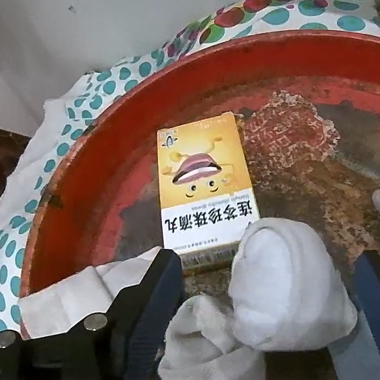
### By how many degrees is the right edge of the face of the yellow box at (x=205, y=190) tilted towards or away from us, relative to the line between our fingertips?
5 deg towards

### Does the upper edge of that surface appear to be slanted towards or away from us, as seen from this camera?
Away

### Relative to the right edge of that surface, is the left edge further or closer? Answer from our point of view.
Further

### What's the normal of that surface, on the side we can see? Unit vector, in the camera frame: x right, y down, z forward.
x=-0.27, y=-0.51, z=-0.82

